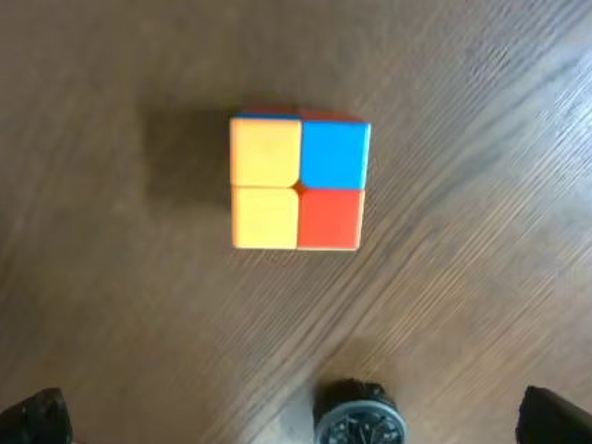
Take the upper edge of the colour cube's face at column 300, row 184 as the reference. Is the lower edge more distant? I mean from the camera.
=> Yes.
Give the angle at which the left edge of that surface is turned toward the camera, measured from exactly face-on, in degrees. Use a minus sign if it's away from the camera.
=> 4
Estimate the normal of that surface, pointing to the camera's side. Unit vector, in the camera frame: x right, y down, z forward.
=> [0.05, 0.31, -0.95]
